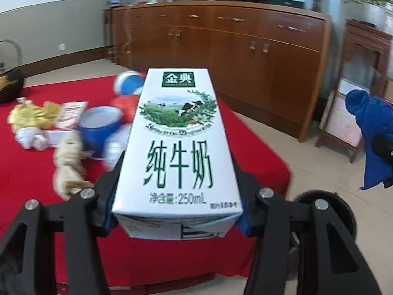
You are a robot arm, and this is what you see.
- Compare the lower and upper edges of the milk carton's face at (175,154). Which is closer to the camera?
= the lower edge
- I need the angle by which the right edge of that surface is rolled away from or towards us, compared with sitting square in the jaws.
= 0°
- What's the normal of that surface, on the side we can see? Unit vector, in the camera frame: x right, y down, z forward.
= (0.09, -0.66, -0.75)
